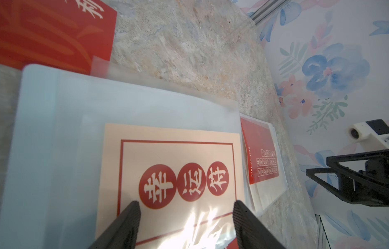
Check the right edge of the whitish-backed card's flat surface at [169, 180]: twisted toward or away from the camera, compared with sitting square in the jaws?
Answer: away from the camera
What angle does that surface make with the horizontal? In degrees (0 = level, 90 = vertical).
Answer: 6°
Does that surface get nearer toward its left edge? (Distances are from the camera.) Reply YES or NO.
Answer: YES
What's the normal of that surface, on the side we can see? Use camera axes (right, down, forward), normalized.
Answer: (0.61, -0.25, -0.75)
